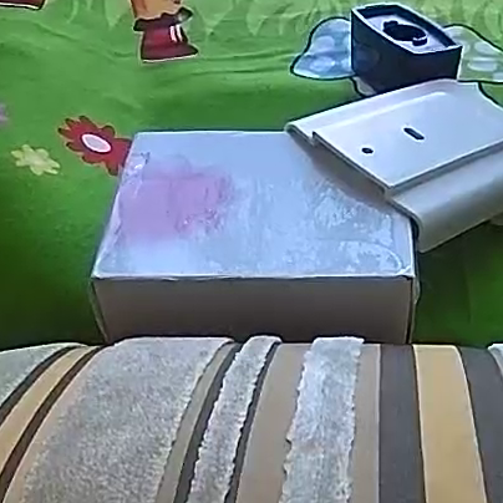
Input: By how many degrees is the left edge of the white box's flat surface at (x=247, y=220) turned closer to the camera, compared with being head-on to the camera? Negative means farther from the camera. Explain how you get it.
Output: Normal (right, down, forward): (-0.09, -0.68, -0.73)
Result: -8
